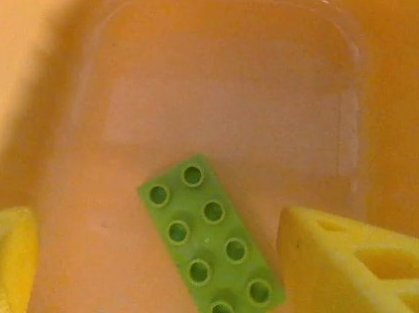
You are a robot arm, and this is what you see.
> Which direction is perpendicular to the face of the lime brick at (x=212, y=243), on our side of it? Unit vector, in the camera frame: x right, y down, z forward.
(-0.05, -0.13, -0.99)
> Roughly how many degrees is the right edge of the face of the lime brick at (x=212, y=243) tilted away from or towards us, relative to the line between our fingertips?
10 degrees towards us
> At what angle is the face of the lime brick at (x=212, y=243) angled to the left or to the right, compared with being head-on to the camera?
3 degrees to the left
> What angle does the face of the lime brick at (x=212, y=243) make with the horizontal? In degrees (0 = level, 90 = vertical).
1 degree
